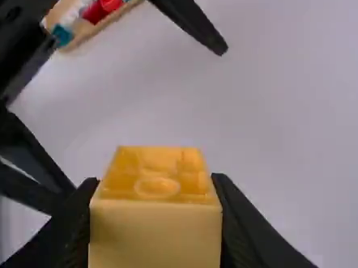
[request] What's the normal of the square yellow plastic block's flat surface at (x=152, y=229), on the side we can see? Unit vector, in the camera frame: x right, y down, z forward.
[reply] (0.04, 0.32, -0.95)
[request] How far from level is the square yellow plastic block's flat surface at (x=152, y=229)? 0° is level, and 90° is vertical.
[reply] 42°
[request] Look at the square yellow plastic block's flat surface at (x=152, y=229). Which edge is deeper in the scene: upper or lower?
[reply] lower
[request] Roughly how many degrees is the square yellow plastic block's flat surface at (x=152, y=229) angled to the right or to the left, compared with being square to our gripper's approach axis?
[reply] left by 1°
